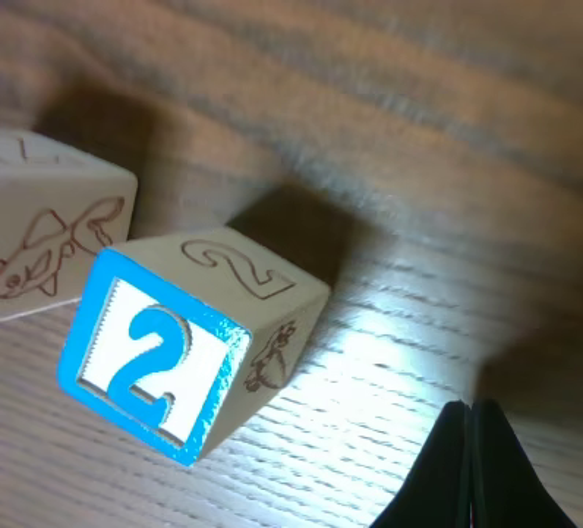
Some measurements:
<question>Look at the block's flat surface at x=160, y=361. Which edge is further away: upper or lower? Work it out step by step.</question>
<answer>Normal (right, down, forward): x=-0.47, y=0.17, z=-0.87
Result: the lower edge</answer>
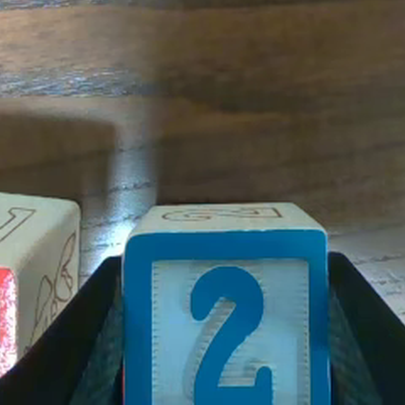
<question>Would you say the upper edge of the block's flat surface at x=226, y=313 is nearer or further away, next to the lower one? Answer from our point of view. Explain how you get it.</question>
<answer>Normal (right, down, forward): x=-0.04, y=0.19, z=-0.98
Result: nearer</answer>
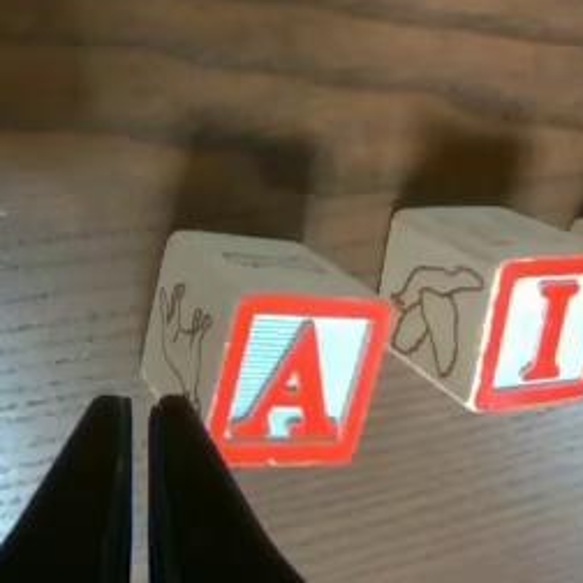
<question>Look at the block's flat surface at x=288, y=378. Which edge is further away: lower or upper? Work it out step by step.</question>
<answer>Normal (right, down, forward): x=0.48, y=0.36, z=-0.80
Result: the lower edge</answer>
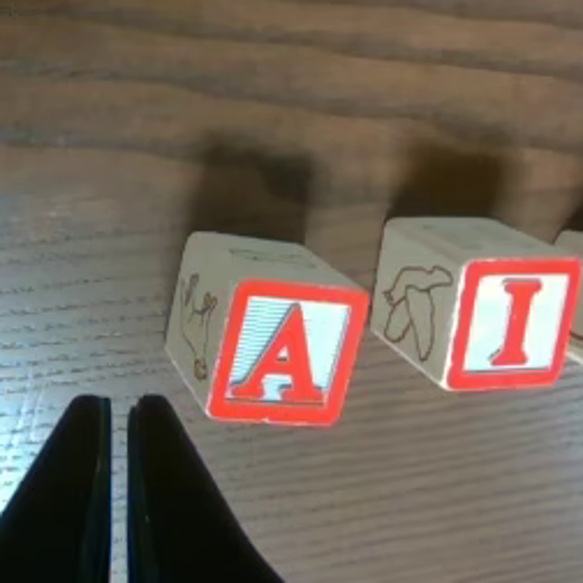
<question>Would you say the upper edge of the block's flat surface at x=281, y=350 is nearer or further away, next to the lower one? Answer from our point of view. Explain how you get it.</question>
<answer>Normal (right, down, forward): x=0.41, y=0.35, z=-0.84
Result: nearer</answer>
